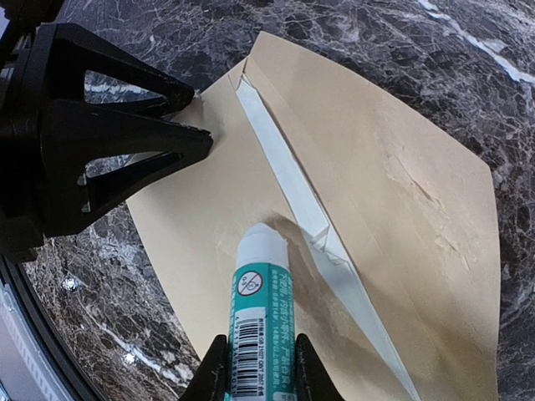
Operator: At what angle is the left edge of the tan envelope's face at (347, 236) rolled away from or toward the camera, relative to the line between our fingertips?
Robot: 21° away from the camera
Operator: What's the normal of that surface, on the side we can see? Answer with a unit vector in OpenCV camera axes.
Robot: x=-0.35, y=-0.09, z=-0.93
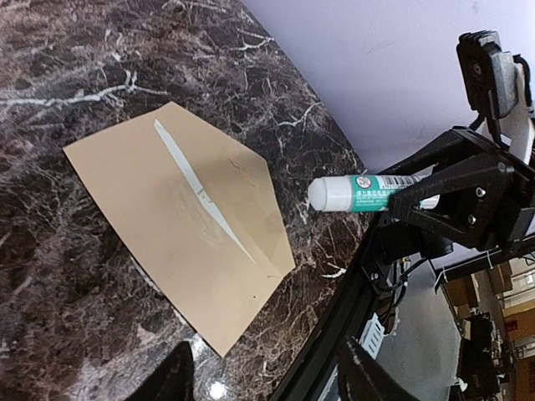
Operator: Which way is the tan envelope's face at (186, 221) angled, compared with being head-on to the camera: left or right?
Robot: right
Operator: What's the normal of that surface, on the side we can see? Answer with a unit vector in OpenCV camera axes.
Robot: x=0.62, y=-0.38, z=-0.69
